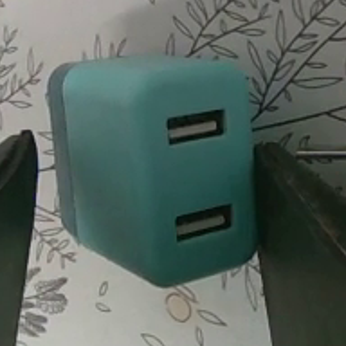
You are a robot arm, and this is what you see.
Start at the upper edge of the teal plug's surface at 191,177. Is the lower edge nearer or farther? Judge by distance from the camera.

Farther

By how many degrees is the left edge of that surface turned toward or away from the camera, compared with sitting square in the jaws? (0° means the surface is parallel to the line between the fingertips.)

Toward the camera by 25°

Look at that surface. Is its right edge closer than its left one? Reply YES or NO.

NO

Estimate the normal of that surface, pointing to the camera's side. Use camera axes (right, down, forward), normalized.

[0.44, 0.18, -0.88]

